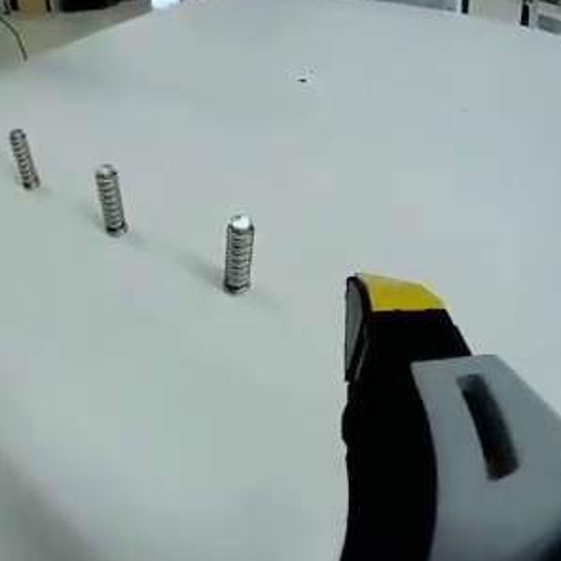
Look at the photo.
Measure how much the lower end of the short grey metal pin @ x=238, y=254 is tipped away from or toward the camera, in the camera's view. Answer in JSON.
{"direction": "away", "degrees": 43}

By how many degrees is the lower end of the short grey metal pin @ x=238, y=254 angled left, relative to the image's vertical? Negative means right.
4

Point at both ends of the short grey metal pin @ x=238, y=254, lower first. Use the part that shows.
x=235, y=293 and x=241, y=215

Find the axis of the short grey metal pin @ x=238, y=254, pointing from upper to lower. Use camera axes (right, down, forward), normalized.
[-0.11, 0.69, 0.71]

